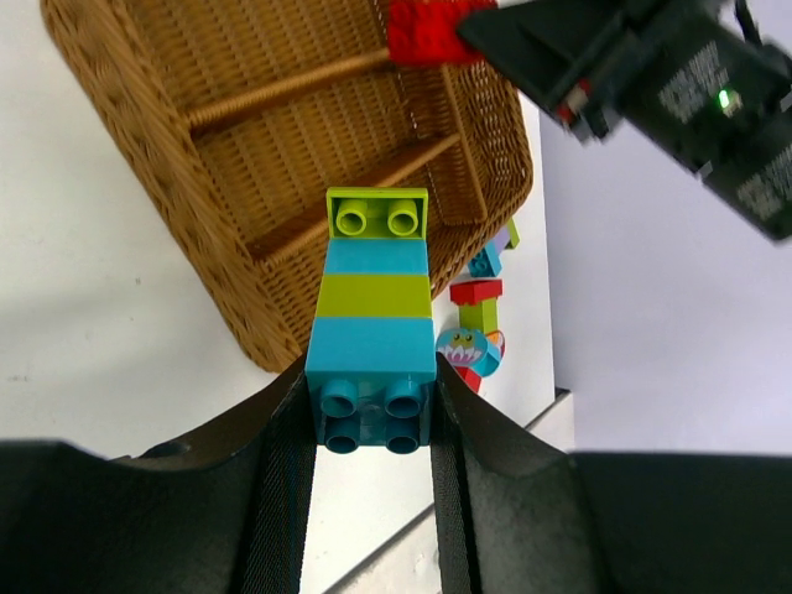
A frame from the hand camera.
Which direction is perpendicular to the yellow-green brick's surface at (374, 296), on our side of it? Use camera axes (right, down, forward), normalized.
(-0.01, -0.73, -0.68)
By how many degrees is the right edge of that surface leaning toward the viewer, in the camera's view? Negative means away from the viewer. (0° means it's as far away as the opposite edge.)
4
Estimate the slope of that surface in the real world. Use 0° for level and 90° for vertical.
66°
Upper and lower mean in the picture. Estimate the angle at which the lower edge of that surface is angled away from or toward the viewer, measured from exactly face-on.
toward by 47°
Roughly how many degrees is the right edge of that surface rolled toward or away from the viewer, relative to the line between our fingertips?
toward by 1°
